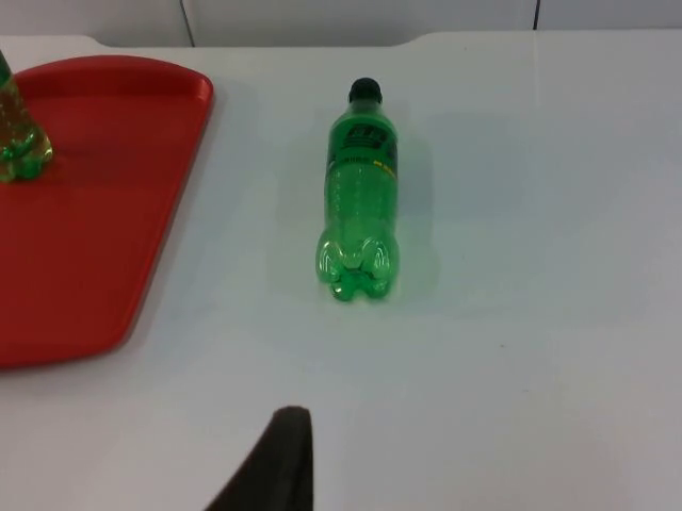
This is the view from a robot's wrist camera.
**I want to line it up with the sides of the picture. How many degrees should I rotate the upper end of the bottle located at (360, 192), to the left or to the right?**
turn it 1 degree left

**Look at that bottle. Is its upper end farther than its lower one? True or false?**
true

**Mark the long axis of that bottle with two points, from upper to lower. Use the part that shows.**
(363, 78) and (358, 301)

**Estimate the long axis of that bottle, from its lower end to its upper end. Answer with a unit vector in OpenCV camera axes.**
[0.03, -0.81, 0.59]

